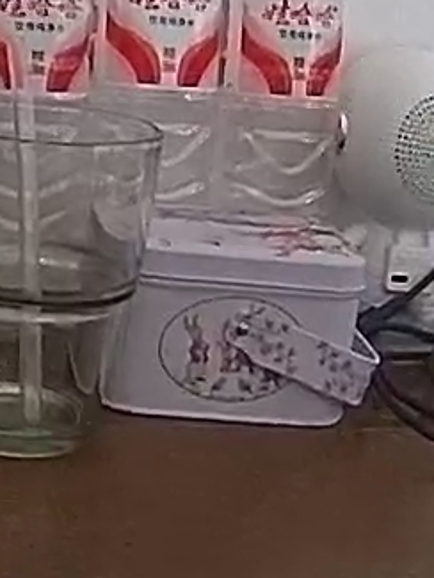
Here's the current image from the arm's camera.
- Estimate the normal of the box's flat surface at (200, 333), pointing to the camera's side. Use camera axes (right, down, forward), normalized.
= [0.25, 0.21, -0.94]
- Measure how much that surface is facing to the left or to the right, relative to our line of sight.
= 14° right.
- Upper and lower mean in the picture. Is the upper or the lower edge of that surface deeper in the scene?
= Lower.
